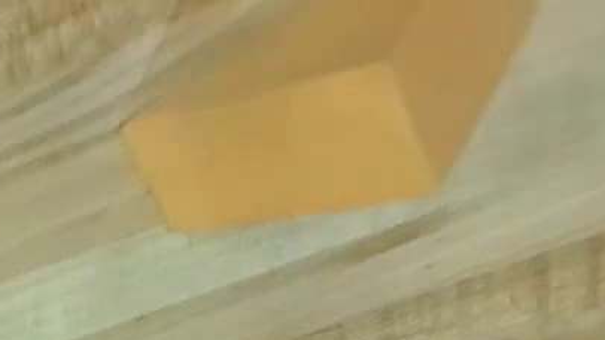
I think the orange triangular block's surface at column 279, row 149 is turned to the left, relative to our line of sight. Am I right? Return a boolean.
True
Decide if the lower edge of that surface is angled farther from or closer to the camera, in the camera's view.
Farther
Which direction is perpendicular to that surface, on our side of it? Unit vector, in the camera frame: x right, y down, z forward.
[-0.30, 0.60, -0.74]
